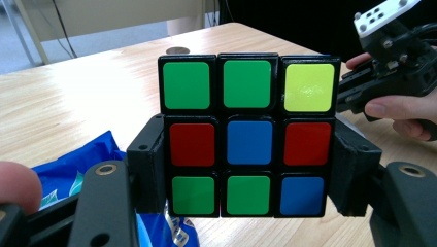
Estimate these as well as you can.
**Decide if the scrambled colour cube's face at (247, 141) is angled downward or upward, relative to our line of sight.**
Down

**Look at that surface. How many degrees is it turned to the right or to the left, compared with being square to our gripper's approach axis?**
3 degrees left

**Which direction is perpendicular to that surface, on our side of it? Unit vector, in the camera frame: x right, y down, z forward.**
(-0.05, 0.13, -0.99)

